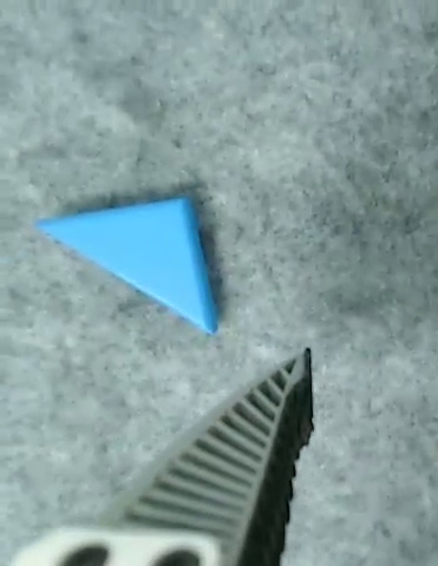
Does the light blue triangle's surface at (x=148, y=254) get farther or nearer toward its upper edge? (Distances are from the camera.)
Nearer.

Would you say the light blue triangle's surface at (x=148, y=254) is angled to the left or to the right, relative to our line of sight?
Left.

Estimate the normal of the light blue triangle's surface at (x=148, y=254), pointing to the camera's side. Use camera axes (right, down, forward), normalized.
x=-0.24, y=0.23, z=-0.94

